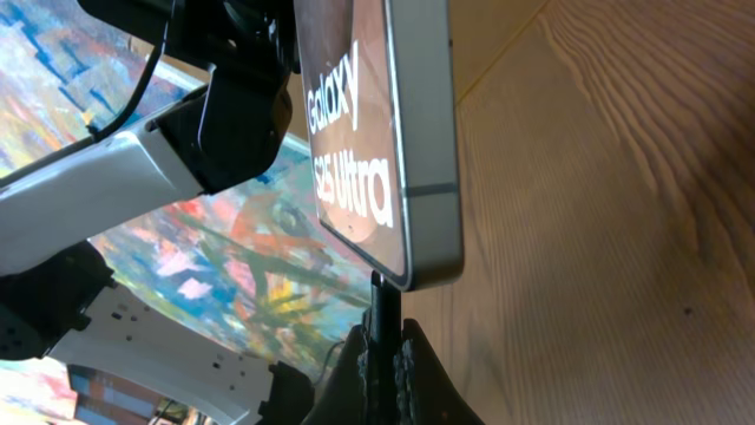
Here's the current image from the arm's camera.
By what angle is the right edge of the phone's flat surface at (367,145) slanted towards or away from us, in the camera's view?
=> 74° towards
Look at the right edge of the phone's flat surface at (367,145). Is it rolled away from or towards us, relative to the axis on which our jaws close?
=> towards
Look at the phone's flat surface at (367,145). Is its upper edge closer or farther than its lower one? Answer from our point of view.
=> closer
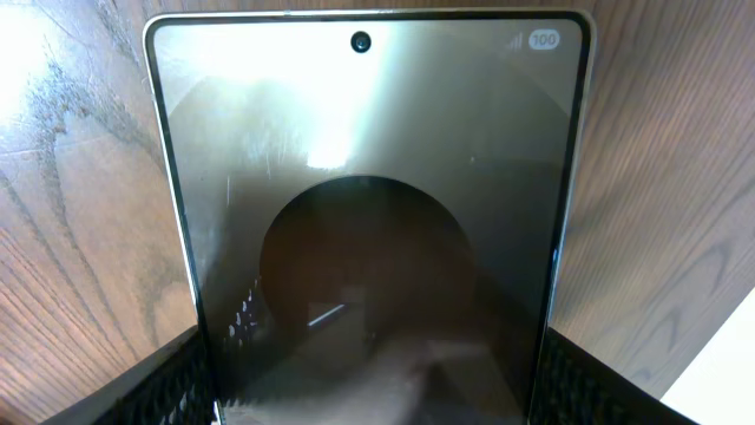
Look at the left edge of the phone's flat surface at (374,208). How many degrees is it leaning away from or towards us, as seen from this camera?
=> 1° towards
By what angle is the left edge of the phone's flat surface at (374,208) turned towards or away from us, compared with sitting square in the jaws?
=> 2° towards
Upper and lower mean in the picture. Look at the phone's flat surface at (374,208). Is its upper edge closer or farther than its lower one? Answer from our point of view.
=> closer
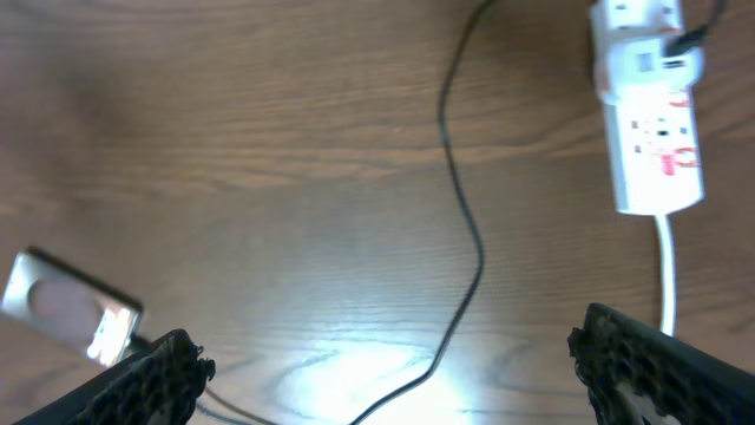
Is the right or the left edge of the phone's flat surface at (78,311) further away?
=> left
